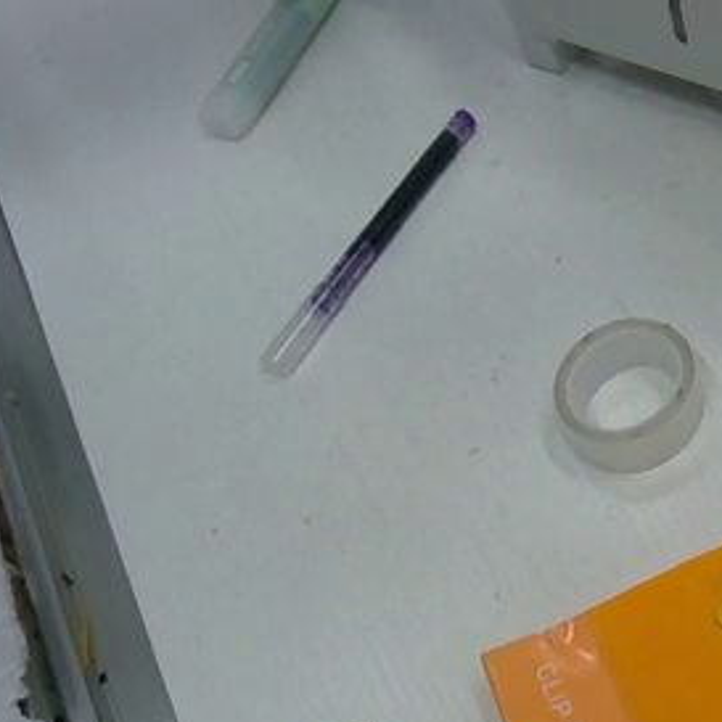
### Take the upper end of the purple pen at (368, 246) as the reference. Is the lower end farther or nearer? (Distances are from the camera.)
nearer

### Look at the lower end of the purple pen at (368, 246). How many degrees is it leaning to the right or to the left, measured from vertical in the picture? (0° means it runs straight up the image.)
to the left by 38°

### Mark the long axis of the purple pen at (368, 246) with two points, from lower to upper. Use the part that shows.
(268, 374) and (470, 116)

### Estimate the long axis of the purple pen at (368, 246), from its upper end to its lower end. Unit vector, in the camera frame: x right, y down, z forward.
x=-0.58, y=0.76, z=-0.30

